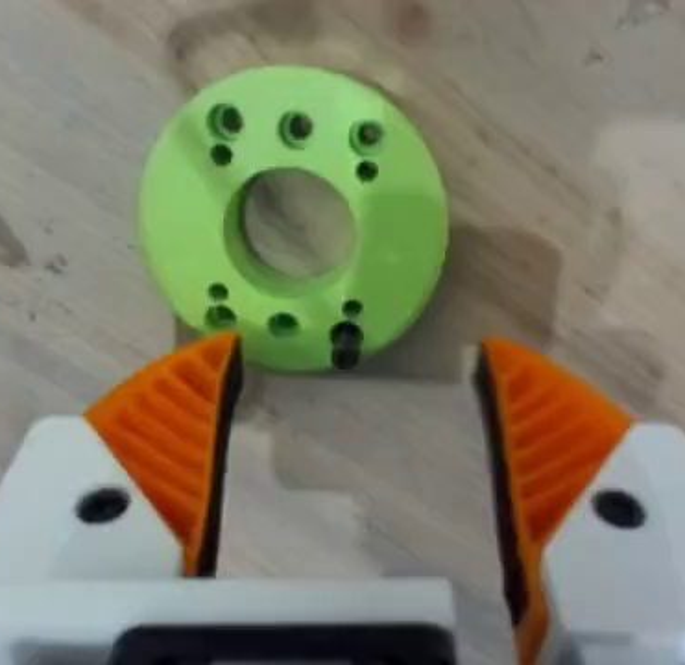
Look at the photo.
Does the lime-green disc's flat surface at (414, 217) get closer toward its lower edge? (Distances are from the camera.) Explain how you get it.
Normal (right, down, forward): x=-0.04, y=0.38, z=-0.93
Result: No.
